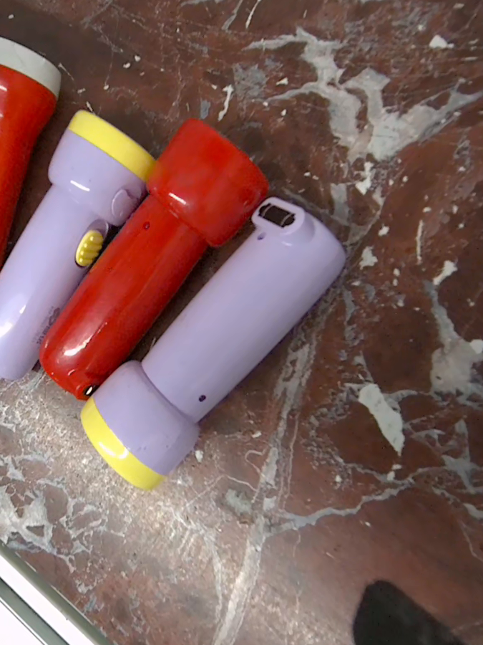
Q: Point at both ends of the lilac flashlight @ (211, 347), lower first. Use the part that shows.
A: (106, 460) and (323, 225)
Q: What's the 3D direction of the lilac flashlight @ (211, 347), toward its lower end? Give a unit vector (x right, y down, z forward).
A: [-0.69, 0.72, -0.07]
